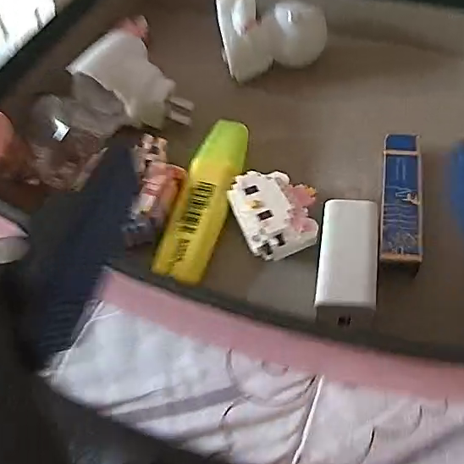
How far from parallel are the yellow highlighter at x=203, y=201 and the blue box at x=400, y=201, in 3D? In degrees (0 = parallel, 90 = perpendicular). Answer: 6 degrees
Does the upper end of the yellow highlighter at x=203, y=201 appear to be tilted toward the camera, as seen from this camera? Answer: No
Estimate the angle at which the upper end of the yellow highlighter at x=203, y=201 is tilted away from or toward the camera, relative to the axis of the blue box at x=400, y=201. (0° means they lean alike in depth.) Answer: 5 degrees toward
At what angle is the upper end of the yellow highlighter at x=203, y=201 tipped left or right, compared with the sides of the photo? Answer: 22 degrees right
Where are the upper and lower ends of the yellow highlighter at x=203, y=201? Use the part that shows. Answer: x=236, y=120 and x=171, y=280
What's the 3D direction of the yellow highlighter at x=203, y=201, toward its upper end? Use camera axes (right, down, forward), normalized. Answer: [0.31, -0.87, 0.39]
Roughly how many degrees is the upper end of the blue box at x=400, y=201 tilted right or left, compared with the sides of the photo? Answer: 2 degrees right
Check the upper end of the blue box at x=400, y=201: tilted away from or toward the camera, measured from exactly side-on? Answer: Away
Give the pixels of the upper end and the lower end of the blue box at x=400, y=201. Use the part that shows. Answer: x=402, y=134 and x=398, y=268
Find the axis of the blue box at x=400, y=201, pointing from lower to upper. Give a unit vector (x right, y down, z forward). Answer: [0.23, -0.85, 0.47]
